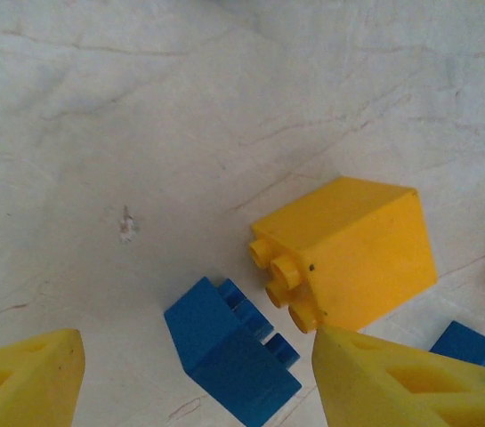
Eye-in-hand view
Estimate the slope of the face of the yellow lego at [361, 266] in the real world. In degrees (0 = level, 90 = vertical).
2 degrees
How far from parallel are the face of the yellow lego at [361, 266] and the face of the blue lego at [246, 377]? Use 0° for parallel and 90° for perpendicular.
1 degree
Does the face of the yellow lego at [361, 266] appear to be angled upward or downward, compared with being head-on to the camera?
down
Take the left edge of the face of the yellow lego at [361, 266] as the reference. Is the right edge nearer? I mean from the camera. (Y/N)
N
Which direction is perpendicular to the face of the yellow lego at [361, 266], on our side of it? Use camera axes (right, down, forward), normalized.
x=0.36, y=0.19, z=-0.92
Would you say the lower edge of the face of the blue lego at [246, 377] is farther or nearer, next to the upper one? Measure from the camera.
farther
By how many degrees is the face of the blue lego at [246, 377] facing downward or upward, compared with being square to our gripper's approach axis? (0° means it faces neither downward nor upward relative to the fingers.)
up by 14 degrees
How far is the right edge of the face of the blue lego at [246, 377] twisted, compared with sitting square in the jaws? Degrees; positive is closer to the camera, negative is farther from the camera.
-15
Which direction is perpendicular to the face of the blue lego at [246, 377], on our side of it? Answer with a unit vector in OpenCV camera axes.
x=0.38, y=0.20, z=-0.91
